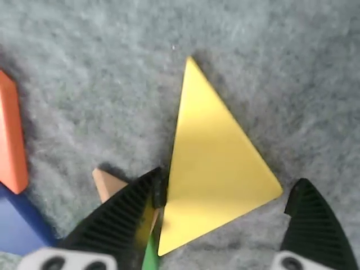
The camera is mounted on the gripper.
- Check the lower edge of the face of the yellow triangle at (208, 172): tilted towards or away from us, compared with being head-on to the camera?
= away
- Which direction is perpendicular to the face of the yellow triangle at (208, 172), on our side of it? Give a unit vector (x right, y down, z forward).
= x=-0.10, y=0.40, z=-0.91
